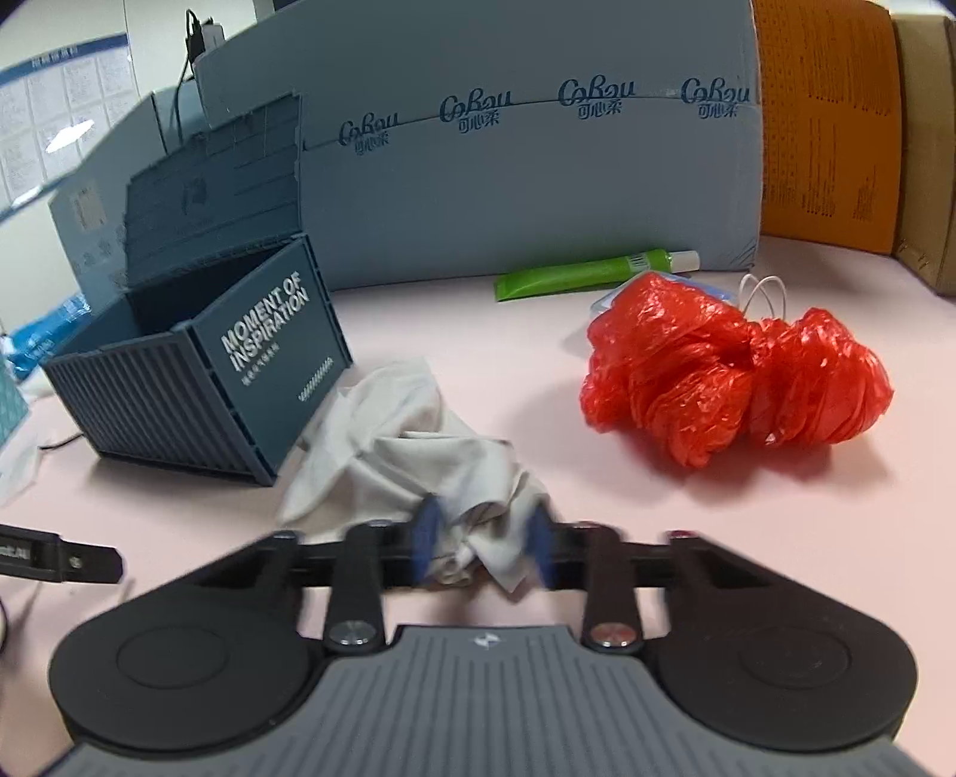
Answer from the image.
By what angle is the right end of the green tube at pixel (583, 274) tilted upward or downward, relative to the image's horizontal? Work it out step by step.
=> Ends: right (671, 259); left (494, 292)
Result: Upward by 10°.
